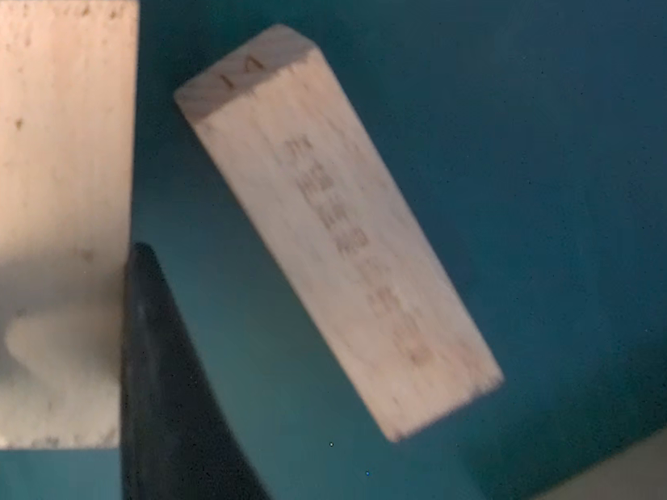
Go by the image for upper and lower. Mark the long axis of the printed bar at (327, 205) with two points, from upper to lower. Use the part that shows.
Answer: (238, 44) and (450, 427)
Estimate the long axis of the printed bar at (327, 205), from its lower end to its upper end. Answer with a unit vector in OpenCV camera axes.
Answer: x=-0.32, y=-0.66, z=-0.68
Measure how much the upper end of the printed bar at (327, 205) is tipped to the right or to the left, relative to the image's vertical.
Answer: left by 29°
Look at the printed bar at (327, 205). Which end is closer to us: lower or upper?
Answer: upper
